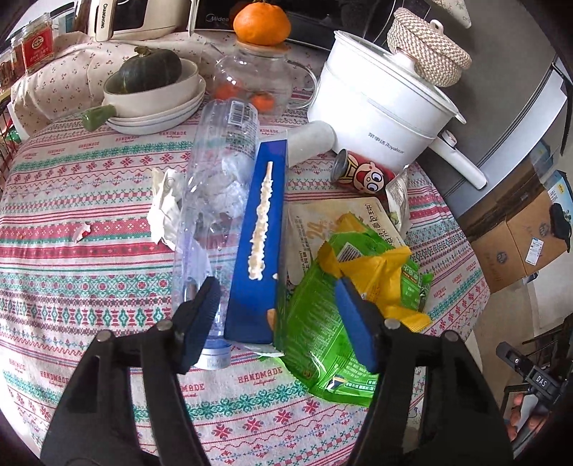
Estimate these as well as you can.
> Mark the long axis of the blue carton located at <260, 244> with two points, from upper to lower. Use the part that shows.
<276, 138> and <245, 350>
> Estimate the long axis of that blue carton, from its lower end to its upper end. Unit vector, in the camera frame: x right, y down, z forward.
[0.06, -0.81, 0.58]
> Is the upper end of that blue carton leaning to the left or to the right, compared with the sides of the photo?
to the right
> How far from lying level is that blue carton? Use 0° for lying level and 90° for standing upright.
6°
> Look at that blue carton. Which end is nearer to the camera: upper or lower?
the lower end
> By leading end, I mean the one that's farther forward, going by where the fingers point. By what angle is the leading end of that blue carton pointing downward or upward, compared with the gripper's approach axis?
upward by 38°
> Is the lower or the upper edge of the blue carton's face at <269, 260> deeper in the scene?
the upper edge
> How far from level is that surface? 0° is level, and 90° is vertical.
21°
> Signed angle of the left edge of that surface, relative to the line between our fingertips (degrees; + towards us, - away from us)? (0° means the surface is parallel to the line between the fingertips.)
-6
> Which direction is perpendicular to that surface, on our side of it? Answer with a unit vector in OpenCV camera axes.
[-0.05, -0.58, -0.81]
